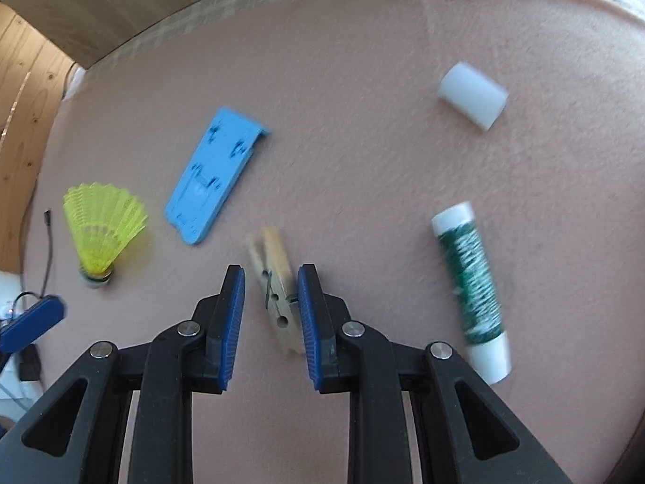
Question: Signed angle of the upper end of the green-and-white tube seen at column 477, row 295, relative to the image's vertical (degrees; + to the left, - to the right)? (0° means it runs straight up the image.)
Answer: 12

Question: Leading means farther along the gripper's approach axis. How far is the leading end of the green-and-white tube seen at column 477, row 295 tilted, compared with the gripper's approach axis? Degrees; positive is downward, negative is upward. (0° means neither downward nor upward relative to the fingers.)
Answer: -55

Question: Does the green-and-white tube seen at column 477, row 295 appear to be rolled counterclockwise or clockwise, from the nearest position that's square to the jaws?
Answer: Counterclockwise

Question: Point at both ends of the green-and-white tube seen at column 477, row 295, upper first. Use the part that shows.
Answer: column 451, row 207 and column 489, row 385

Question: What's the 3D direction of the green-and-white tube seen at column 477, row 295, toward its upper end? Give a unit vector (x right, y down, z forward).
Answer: [-0.25, -0.95, 0.16]

